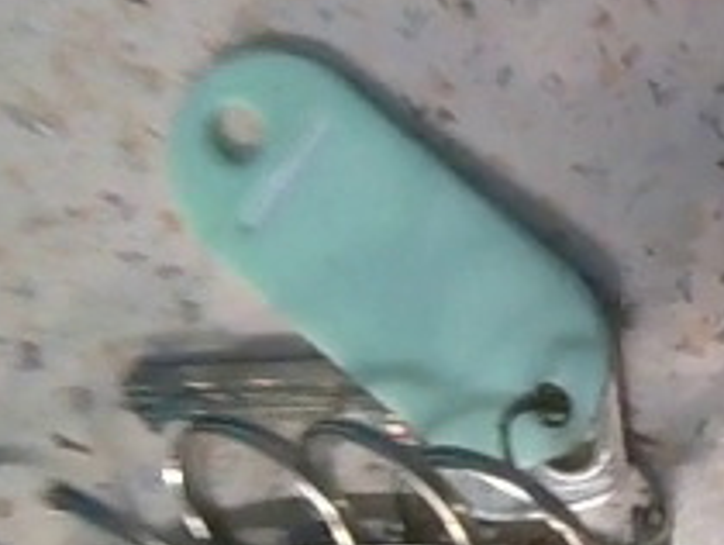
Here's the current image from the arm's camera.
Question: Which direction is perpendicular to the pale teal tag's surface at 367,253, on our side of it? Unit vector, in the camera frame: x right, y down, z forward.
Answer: x=-0.49, y=0.20, z=-0.85

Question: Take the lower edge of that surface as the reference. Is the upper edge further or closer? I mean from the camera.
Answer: closer

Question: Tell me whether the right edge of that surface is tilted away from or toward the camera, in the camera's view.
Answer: toward the camera

